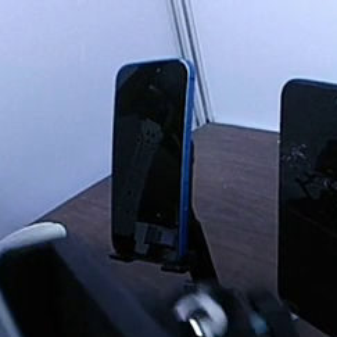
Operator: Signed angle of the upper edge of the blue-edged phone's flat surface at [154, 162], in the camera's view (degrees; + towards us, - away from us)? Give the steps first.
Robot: Normal (right, down, forward): (-0.64, 0.04, -0.76)
Result: 3
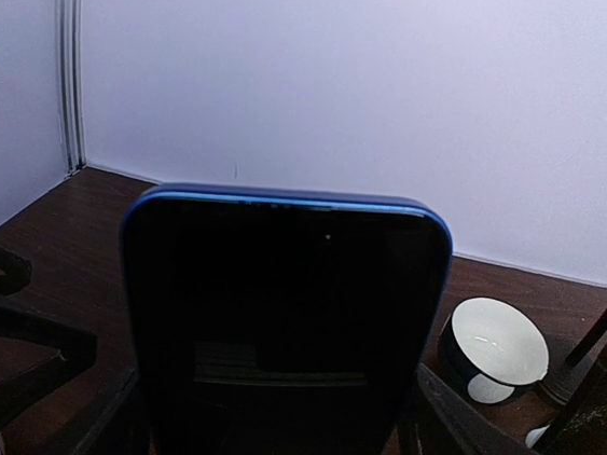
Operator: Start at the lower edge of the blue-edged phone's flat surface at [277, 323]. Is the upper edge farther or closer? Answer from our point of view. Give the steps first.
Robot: Normal (right, down, forward): (0.09, 0.33, -0.94)
Result: closer
